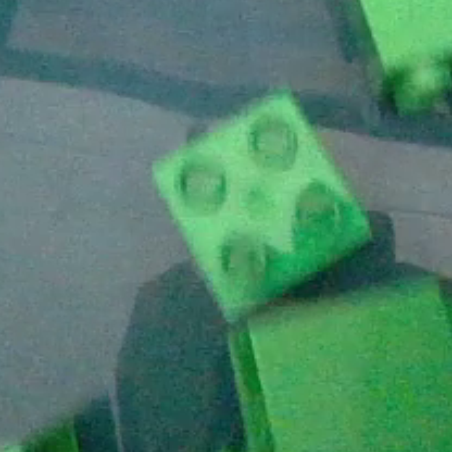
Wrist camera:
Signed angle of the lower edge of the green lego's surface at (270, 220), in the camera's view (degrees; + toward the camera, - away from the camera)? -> 0
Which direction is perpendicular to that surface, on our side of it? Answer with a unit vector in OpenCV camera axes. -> [-0.03, 0.01, -1.00]
